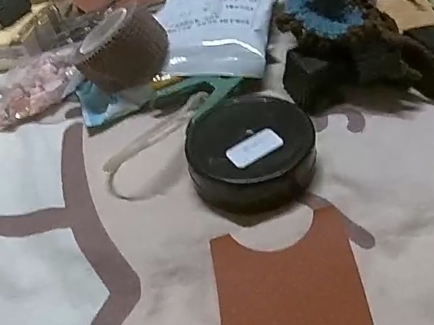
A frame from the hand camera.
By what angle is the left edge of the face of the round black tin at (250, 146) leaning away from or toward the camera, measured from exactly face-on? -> 7 deg away
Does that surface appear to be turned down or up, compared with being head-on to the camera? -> Up
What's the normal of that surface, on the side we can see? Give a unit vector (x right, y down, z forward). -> (-0.16, -0.66, -0.74)
